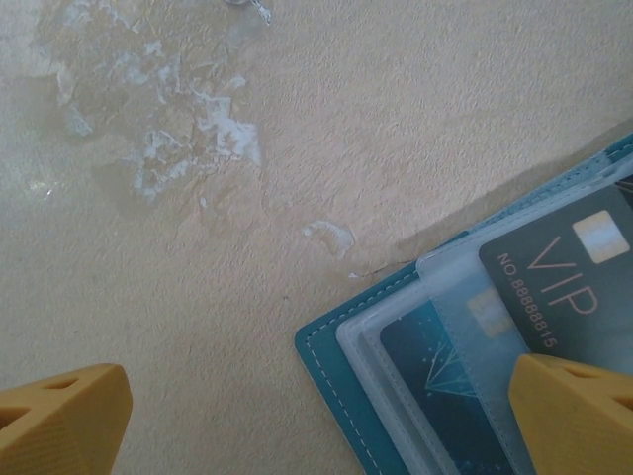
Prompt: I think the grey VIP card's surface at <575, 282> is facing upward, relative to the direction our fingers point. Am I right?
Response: Yes

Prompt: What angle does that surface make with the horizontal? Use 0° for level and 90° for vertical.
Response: 5 degrees

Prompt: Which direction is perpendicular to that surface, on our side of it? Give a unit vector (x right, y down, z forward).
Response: x=-0.16, y=-0.11, z=-0.98

